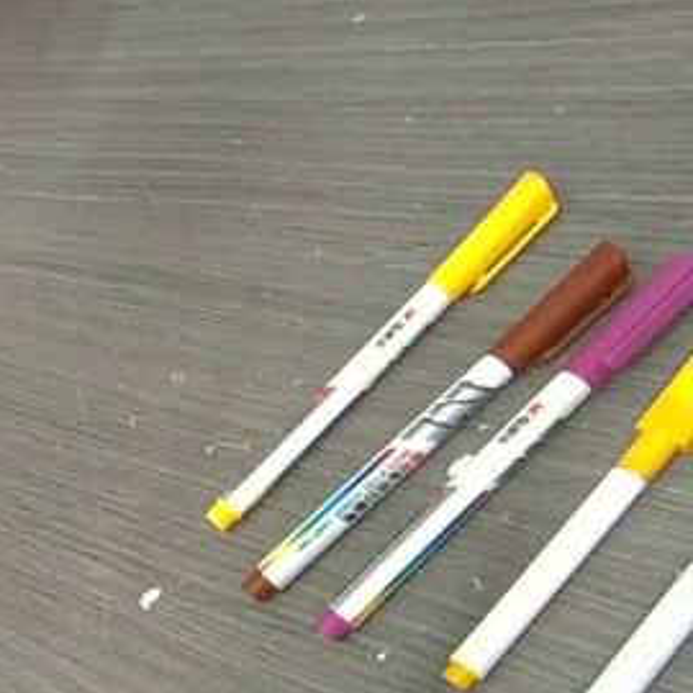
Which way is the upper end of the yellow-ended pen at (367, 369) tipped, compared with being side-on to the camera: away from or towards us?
Away
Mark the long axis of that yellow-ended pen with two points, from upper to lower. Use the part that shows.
(550, 183) and (214, 524)
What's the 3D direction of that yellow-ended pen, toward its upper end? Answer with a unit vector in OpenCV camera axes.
x=0.66, y=-0.74, z=0.16
